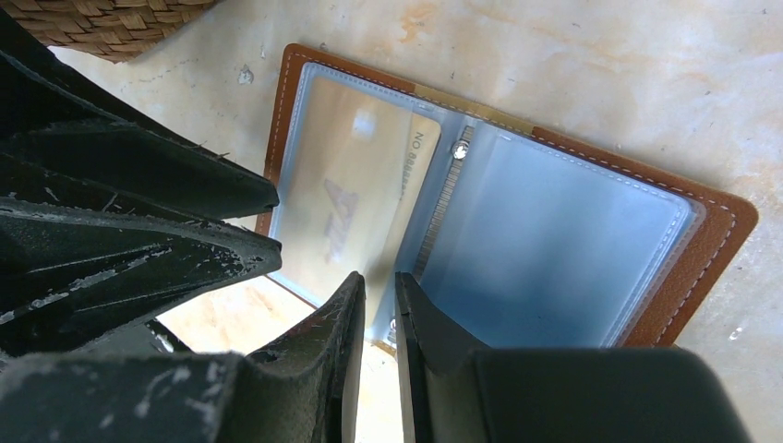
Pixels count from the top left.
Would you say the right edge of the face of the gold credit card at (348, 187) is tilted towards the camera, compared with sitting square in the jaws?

yes

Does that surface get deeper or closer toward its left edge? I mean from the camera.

deeper

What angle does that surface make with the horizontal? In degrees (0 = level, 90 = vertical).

1 degree

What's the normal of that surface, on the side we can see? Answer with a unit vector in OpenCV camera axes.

(-0.49, 0.17, -0.86)

